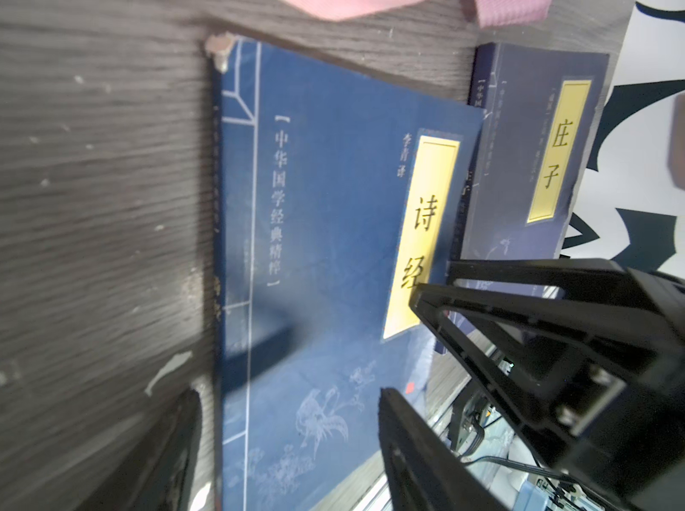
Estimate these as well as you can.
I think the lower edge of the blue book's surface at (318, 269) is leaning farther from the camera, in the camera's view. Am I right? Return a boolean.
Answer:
true
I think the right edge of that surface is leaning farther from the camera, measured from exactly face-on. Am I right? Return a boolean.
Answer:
true
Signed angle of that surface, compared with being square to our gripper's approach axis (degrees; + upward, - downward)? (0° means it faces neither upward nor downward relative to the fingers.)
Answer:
7
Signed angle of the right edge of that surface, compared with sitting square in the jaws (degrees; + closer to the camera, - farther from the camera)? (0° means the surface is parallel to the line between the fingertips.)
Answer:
-35
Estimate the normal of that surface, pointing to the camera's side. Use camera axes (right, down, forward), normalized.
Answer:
[0.72, 0.29, -0.63]
